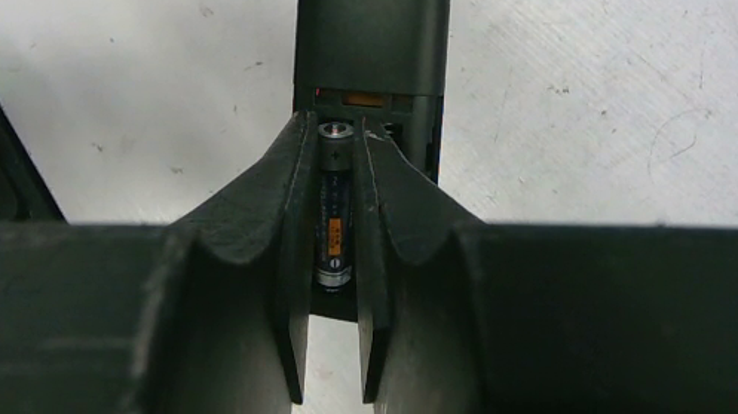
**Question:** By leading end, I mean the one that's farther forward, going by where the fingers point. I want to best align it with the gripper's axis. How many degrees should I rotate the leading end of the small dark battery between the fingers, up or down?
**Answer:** turn it 49 deg down

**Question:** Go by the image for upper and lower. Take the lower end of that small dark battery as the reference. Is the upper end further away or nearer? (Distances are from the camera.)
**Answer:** nearer

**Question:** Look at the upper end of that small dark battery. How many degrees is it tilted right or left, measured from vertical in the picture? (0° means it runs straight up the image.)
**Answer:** 1 deg right

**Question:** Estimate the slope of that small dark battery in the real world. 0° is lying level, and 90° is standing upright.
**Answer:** 34 deg

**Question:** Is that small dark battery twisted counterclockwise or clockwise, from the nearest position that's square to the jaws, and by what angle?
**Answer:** 1 deg clockwise

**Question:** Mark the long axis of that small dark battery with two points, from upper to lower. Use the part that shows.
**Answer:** <337, 122> and <333, 290>

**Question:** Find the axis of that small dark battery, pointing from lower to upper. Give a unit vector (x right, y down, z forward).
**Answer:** [0.03, -0.92, -0.40]

